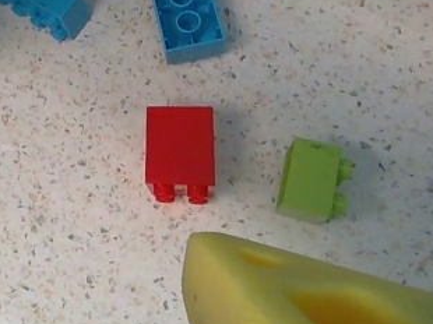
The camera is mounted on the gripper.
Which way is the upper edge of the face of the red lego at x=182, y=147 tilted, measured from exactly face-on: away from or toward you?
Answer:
Away.
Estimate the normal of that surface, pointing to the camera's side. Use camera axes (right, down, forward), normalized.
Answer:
[0.02, -0.22, -0.98]
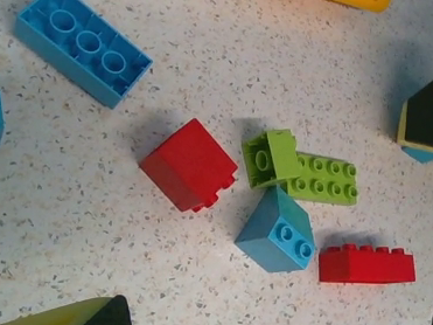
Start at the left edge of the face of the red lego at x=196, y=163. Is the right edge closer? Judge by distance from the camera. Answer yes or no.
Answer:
No.
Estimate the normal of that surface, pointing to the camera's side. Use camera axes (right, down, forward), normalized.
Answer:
[0.44, -0.23, -0.86]
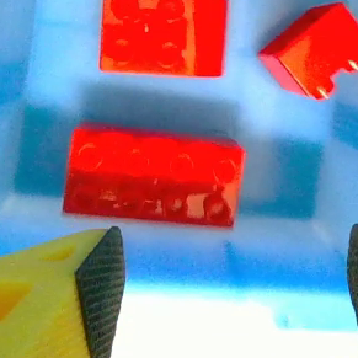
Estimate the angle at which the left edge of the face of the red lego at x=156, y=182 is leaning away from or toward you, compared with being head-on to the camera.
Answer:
2 degrees toward.
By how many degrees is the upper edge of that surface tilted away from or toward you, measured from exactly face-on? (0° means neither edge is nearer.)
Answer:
6 degrees toward.
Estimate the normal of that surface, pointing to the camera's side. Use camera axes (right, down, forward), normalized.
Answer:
[0.09, 0.10, -0.99]
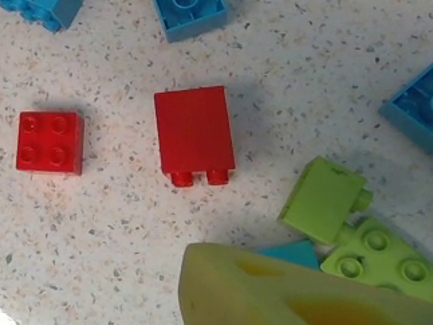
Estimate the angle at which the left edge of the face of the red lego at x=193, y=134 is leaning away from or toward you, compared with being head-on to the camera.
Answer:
2 degrees away.
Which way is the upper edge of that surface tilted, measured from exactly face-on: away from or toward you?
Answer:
Away.
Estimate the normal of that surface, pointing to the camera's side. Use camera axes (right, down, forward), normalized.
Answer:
[-0.01, -0.11, -0.99]
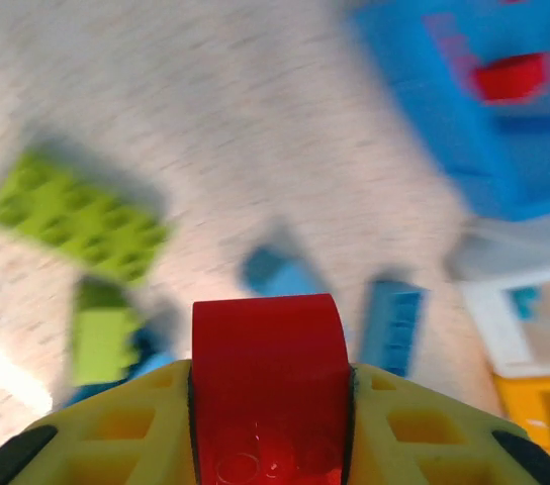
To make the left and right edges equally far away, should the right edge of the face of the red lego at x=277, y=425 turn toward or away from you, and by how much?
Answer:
Turn it 8 degrees toward me.
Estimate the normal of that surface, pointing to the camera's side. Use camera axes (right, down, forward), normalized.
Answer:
[0.11, 0.06, -0.99]
